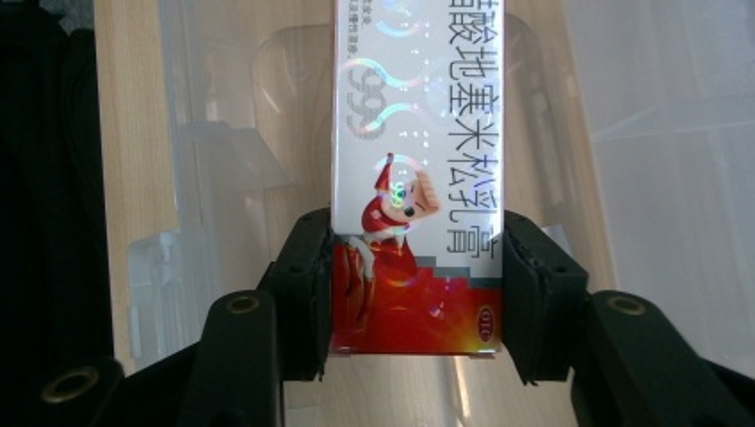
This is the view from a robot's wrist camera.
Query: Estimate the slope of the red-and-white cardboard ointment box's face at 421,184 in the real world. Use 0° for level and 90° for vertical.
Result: 8°.
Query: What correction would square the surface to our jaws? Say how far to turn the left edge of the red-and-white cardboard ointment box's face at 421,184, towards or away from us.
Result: Turn it 2° towards us.
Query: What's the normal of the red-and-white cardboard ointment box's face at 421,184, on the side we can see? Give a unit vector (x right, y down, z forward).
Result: [-0.03, -0.02, -1.00]
